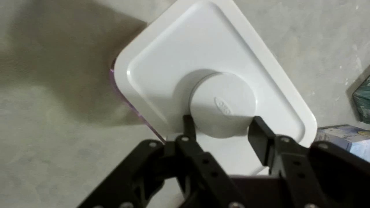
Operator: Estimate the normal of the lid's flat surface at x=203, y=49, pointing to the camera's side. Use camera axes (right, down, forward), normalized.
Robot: [0.05, 0.26, -0.96]
